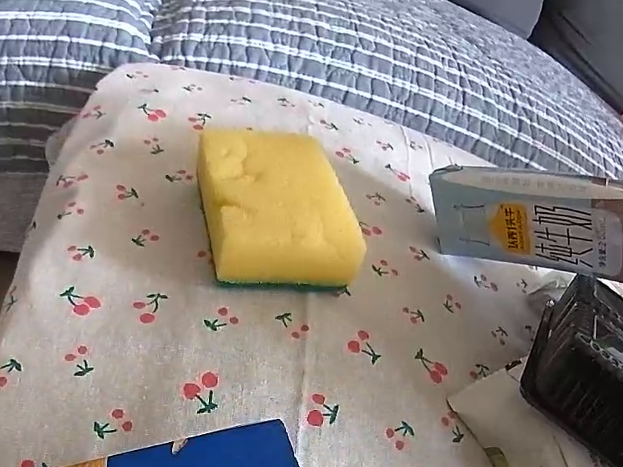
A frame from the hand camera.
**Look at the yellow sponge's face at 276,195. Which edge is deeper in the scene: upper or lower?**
Upper

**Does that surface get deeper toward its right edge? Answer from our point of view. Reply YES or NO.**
YES

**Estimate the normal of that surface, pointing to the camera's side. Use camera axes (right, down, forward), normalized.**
(0.27, -0.71, -0.65)

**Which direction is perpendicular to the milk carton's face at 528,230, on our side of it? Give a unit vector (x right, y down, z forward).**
(-0.55, 0.36, -0.75)

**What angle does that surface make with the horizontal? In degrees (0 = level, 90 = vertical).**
89°

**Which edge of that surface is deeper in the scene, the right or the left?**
Left

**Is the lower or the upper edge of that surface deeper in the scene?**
Lower

